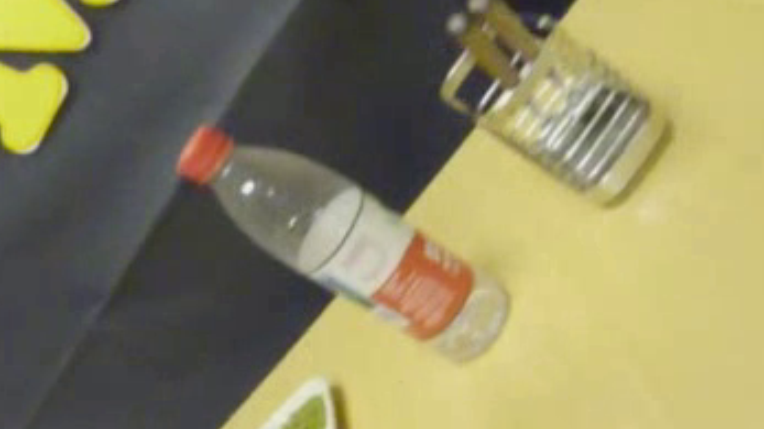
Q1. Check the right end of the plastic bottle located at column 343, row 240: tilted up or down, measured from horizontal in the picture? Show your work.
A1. Ends: right column 493, row 340; left column 187, row 146
Result: down

